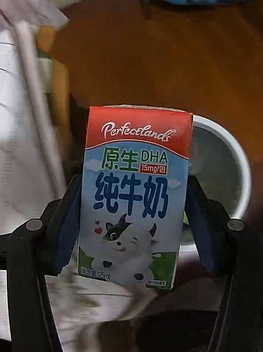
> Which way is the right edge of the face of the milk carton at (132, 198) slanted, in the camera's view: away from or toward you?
toward
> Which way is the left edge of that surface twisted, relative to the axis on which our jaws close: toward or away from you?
away
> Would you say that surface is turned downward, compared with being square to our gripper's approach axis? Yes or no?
no
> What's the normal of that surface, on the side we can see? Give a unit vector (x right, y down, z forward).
x=-0.16, y=0.03, z=-0.99
